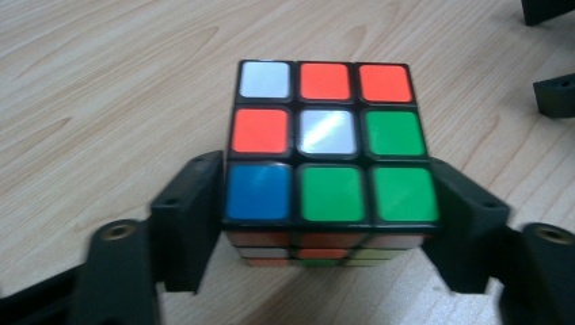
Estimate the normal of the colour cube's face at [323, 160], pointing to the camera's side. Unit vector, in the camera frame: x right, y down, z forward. (0.03, -0.42, -0.91)
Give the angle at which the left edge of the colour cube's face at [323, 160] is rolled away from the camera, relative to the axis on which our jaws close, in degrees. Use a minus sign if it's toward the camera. -2
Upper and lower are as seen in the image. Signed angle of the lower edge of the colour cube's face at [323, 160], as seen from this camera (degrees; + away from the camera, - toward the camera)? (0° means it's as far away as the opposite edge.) -26
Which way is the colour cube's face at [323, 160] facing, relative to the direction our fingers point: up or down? up
